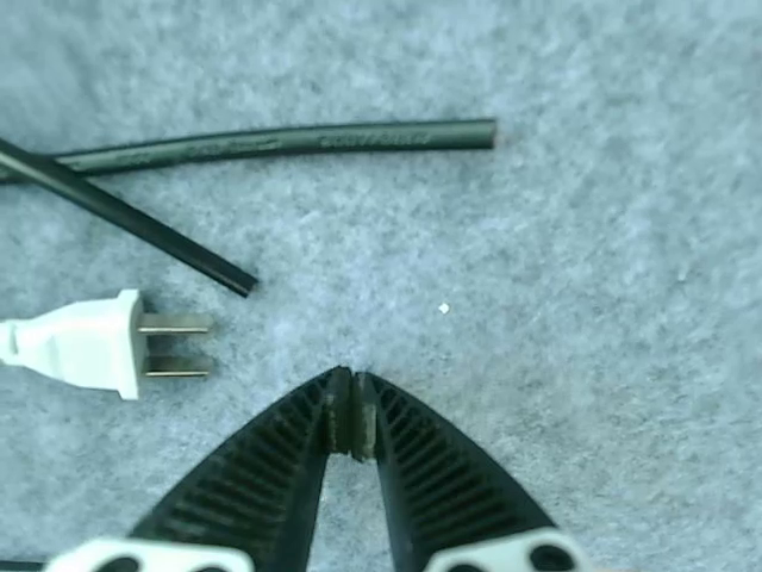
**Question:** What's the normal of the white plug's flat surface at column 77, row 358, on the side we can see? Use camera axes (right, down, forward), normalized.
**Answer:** x=0.04, y=0.45, z=-0.89

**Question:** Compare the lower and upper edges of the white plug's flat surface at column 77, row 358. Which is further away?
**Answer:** lower

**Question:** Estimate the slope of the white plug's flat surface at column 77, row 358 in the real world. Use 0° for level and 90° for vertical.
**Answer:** 4°

